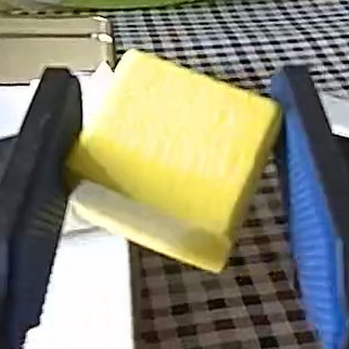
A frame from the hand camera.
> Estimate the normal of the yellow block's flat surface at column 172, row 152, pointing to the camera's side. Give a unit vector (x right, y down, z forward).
(-0.01, -0.28, -0.96)
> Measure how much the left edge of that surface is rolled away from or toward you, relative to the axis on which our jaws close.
2 deg away from me
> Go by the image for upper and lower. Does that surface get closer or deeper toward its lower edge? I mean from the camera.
closer
